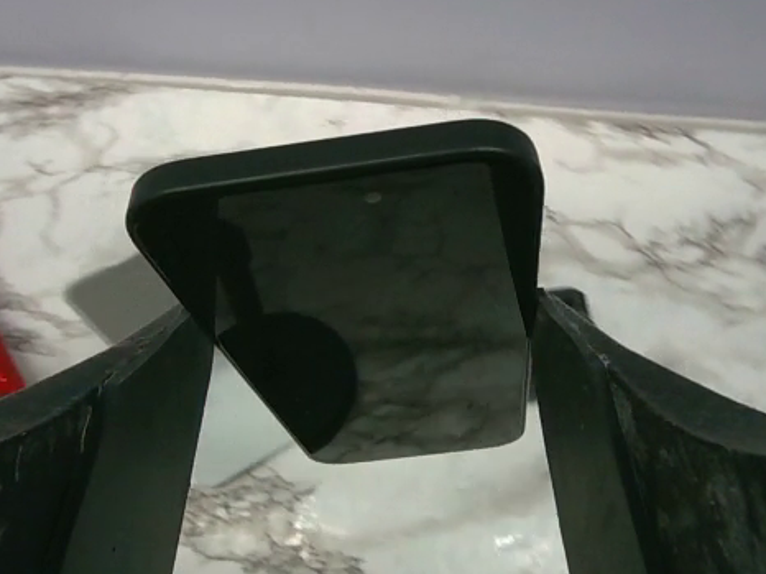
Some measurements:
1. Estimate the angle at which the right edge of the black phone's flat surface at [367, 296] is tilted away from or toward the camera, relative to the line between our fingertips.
4 degrees away.
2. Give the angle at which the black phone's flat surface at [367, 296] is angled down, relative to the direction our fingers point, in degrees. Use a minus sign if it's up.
1
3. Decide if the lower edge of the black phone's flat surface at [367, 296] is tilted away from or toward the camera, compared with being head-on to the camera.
Away.
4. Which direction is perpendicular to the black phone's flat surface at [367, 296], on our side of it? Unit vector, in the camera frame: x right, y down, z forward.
(0.06, 0.83, -0.56)
